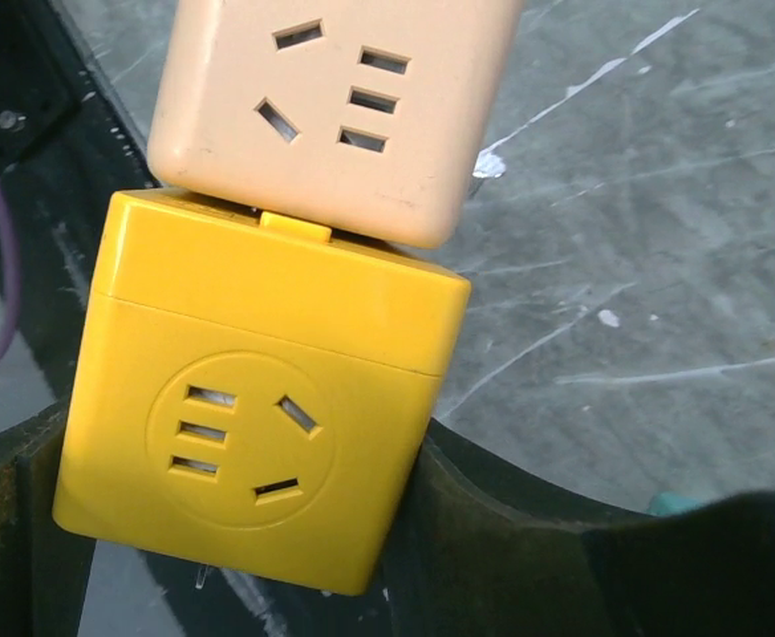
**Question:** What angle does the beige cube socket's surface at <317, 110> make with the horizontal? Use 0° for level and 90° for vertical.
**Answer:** 19 degrees

